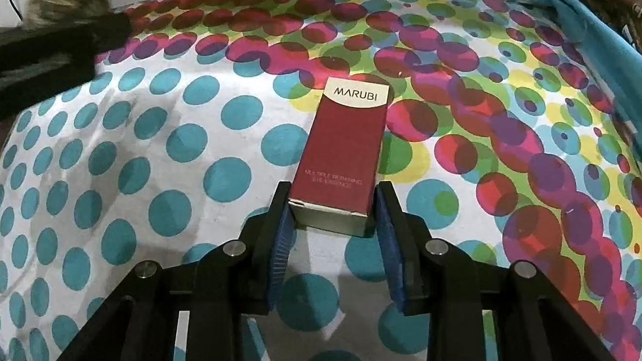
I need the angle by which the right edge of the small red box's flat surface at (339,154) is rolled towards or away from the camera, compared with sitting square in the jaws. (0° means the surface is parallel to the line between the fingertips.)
Towards by 1°.

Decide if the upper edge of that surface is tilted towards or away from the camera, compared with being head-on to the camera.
Away.

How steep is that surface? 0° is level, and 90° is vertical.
3°.

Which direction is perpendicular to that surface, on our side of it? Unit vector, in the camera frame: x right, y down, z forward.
[-0.05, -0.40, -0.92]

